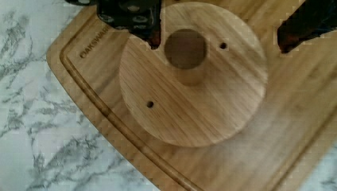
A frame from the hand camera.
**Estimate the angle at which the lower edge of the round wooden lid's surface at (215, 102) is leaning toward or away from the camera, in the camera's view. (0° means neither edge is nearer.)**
8 degrees toward

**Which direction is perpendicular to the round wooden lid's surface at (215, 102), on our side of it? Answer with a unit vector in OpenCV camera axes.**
[-0.14, -0.16, -0.98]

